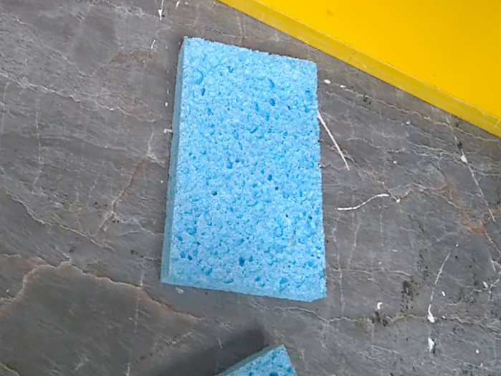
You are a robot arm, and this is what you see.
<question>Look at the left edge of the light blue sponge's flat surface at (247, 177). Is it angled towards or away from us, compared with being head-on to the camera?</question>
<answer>Towards us</answer>
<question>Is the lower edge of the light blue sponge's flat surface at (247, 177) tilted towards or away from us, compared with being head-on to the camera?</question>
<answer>Towards us</answer>
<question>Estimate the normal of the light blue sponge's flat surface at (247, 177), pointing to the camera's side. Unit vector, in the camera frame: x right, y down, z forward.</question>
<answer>(0.40, -0.33, -0.86)</answer>
